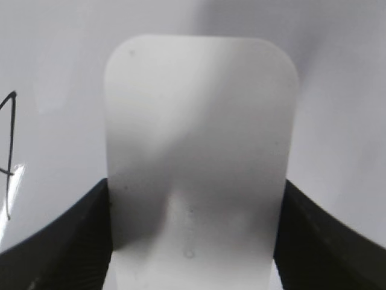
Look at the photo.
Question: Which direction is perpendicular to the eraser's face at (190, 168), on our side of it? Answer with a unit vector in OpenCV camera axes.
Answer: x=-0.08, y=0.32, z=-0.94

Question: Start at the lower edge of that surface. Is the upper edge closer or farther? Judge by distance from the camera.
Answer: closer

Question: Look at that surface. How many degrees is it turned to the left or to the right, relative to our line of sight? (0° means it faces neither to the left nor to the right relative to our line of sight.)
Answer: to the left by 5 degrees

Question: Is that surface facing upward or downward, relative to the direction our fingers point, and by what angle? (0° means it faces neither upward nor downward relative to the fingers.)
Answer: upward by 8 degrees

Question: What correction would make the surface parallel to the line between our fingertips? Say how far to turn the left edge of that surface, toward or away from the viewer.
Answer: turn it toward the viewer by 6 degrees

